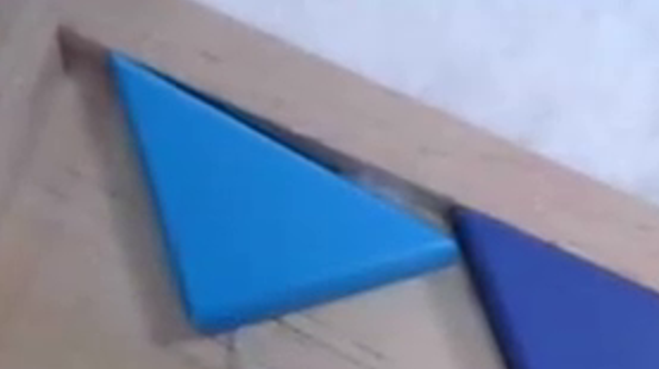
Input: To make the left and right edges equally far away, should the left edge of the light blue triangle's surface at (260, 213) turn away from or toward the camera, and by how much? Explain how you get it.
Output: Normal (right, down, forward): (-0.05, -0.31, -0.95)
Result: turn it 7° toward the camera
